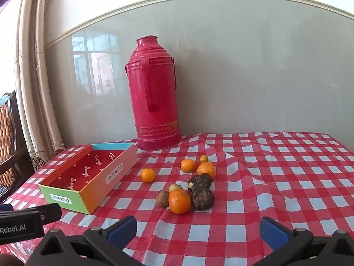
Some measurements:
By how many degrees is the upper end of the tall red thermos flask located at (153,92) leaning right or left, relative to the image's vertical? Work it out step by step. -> Ends: upper (149,35); lower (160,149)
Result: 6° left
